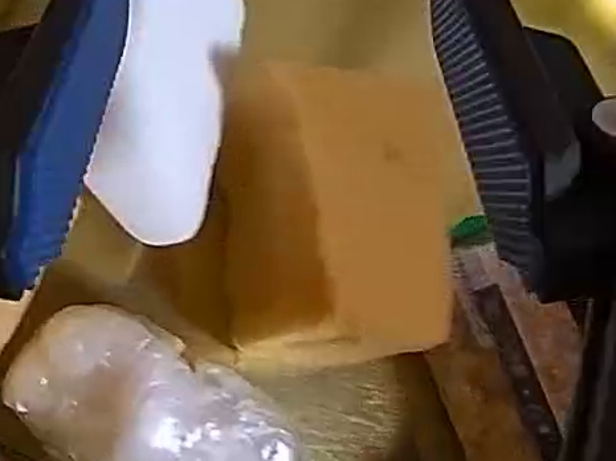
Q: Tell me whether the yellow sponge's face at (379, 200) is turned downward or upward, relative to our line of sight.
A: up
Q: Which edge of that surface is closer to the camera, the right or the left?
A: the left edge
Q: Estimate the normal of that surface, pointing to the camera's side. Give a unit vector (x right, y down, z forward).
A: x=0.58, y=-0.29, z=-0.76
